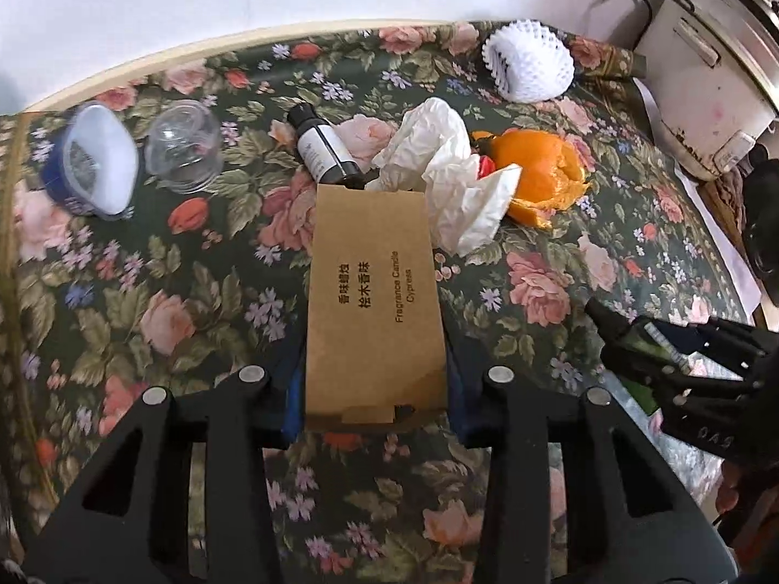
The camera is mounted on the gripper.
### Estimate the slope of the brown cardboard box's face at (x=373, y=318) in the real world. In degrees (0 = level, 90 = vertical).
5 deg

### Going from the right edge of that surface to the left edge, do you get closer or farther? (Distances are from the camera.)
Closer

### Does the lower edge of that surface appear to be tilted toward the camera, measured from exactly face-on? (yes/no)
Yes

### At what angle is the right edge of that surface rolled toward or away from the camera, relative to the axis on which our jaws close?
Away by 10 deg

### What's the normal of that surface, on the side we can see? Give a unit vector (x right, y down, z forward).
x=0.22, y=-0.38, z=-0.90

